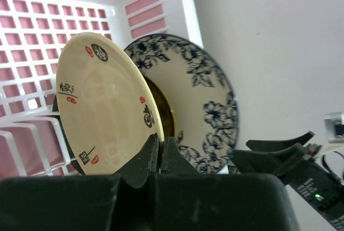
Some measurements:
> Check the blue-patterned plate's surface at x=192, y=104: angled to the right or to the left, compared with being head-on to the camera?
to the left
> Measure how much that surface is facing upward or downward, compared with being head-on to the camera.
18 degrees downward
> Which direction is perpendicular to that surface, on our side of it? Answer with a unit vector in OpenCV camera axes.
x=-0.57, y=0.30, z=-0.76
